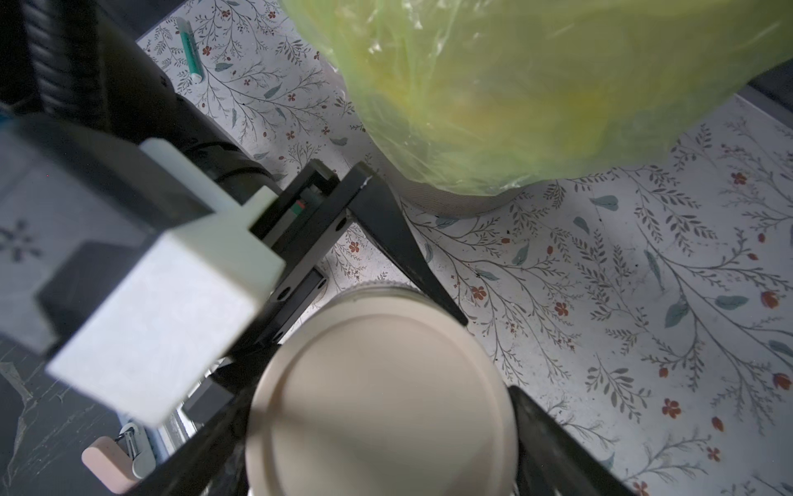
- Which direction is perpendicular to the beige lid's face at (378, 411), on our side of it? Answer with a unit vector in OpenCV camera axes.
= (0.03, -0.02, -1.00)
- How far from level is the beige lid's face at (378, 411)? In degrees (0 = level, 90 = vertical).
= 14 deg.
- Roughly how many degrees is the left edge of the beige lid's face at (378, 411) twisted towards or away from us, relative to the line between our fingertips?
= 1 deg away from us.
